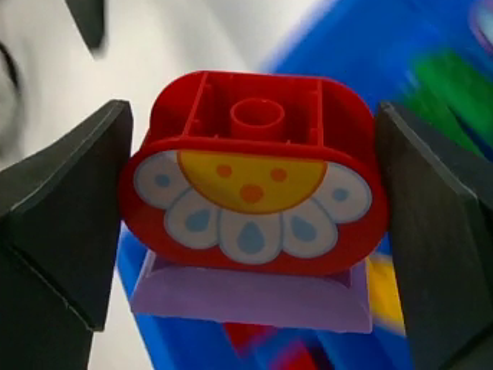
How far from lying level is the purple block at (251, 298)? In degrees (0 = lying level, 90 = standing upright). 31°
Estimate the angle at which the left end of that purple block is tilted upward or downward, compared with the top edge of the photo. Upward by 5°
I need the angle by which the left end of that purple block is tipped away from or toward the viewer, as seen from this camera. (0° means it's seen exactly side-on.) Away from the viewer by 5°
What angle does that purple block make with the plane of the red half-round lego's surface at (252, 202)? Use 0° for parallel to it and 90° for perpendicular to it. 1°
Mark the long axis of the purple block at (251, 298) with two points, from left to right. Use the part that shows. (133, 287) and (371, 309)
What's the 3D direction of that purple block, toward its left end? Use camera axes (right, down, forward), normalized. [-0.99, -0.08, 0.11]
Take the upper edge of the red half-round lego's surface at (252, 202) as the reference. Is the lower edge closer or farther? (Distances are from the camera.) Farther
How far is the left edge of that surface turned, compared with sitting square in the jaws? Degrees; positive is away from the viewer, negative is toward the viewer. 5
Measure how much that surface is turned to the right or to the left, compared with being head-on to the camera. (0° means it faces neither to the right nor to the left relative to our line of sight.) To the left by 8°
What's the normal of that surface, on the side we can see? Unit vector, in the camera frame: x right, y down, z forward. [-0.11, 0.64, -0.76]
